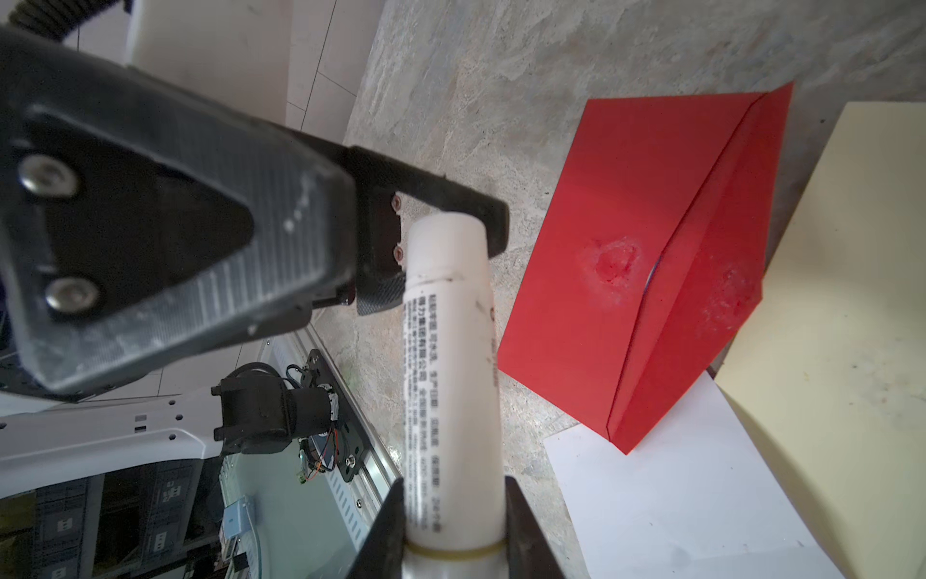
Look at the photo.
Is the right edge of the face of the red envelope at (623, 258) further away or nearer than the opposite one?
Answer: nearer
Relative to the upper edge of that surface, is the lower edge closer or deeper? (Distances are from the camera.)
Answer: closer
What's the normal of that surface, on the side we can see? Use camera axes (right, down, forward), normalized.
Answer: [-0.63, -0.13, -0.76]
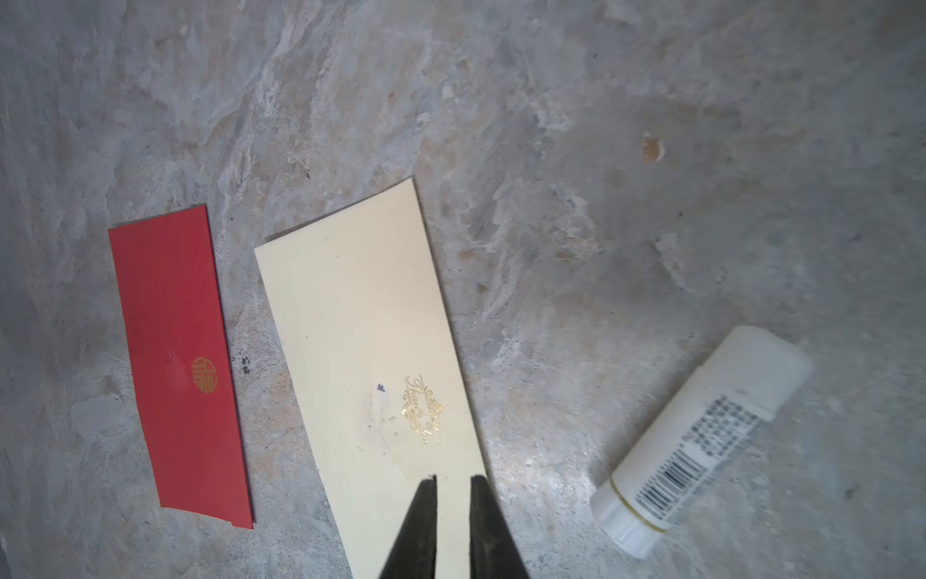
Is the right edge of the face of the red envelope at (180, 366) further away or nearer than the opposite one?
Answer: nearer
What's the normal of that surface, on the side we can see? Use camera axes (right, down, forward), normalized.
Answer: [-0.31, 0.07, -0.95]
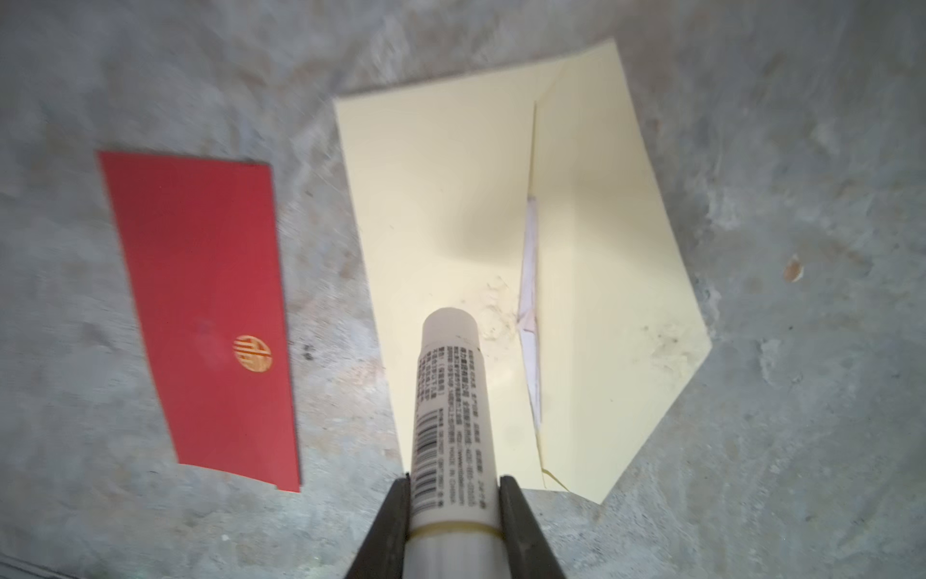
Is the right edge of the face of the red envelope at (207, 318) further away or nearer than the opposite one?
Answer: nearer
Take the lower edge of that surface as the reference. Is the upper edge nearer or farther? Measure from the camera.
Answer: nearer
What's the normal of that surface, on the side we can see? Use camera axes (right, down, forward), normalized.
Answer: [-0.15, 0.27, -0.95]
